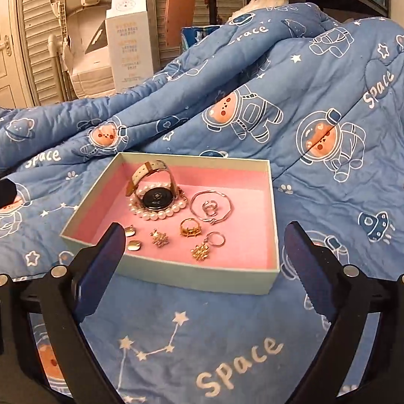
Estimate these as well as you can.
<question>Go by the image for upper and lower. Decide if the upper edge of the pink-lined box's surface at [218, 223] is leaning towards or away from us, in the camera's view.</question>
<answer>away from us</answer>
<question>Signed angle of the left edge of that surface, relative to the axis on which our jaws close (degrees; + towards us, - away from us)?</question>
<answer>0</answer>
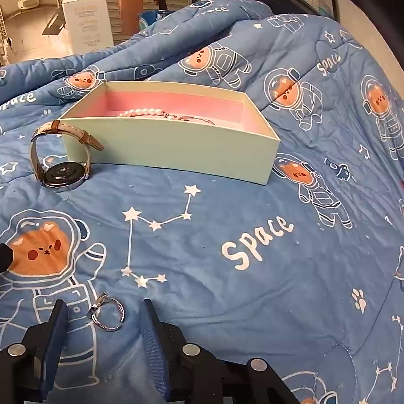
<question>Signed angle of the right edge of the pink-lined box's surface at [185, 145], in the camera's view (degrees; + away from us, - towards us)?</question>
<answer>-1</answer>
